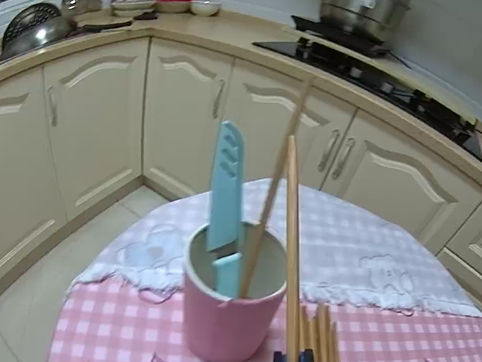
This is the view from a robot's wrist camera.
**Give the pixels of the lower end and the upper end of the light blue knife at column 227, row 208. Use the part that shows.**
column 226, row 297 and column 231, row 121

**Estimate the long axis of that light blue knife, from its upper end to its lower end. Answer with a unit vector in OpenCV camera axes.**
(-0.04, 1.00, 0.08)

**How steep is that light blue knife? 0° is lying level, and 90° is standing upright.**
57°

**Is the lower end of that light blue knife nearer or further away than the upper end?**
Further away

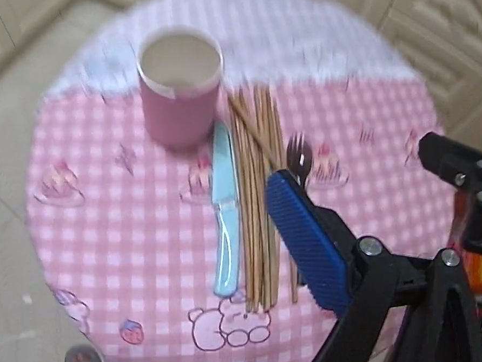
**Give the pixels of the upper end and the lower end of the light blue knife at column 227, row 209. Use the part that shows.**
column 219, row 121 and column 230, row 297

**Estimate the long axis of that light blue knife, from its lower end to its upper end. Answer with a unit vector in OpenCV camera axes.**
(-0.11, -0.94, 0.31)

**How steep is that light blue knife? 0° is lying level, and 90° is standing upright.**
1°

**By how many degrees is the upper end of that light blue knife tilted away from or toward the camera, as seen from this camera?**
Away by 14°

